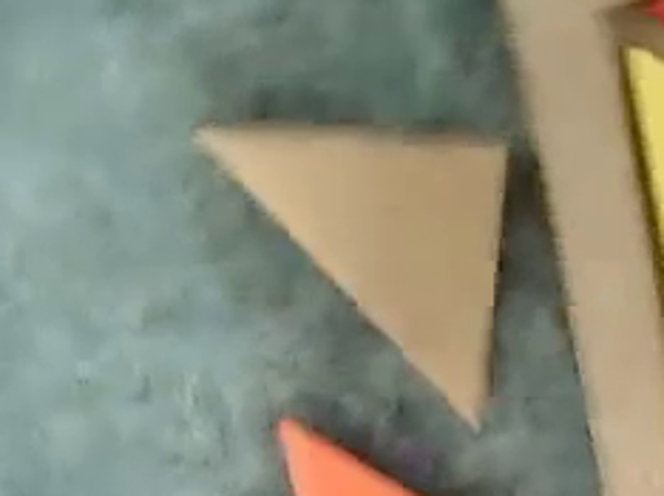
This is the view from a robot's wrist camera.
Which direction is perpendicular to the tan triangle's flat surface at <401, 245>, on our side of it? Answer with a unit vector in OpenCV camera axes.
x=0.05, y=0.24, z=-0.97

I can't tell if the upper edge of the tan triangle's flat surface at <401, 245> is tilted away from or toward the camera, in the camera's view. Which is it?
Toward the camera.

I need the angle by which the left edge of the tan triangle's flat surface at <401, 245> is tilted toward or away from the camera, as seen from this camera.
Toward the camera by 6 deg.

